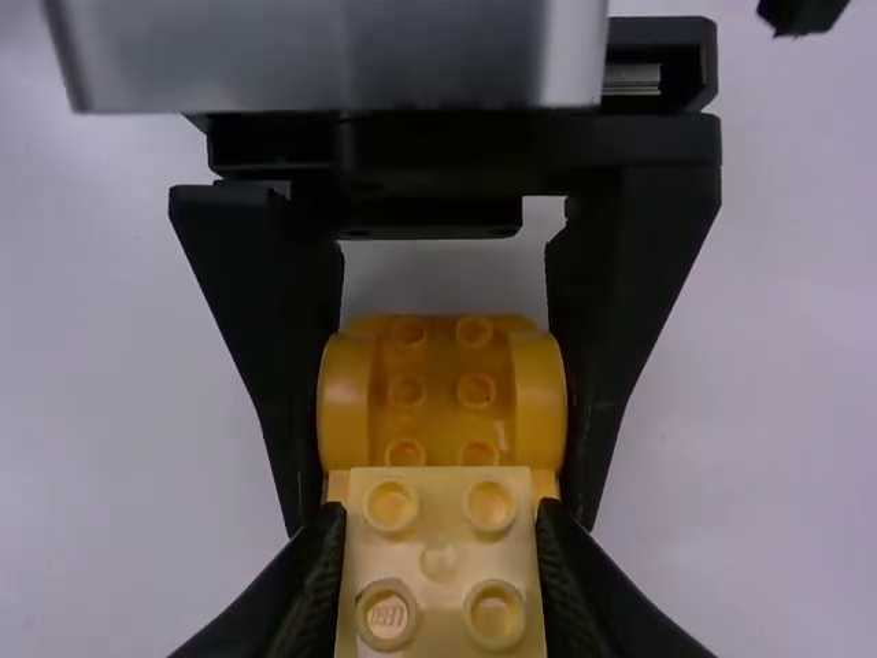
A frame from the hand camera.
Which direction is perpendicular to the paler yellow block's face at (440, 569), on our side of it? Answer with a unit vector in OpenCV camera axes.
(-0.02, -0.51, -0.86)
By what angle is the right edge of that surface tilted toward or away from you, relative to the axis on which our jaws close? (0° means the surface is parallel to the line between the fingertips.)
0°
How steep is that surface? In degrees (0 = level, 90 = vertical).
4°
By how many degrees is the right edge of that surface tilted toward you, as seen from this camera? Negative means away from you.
1
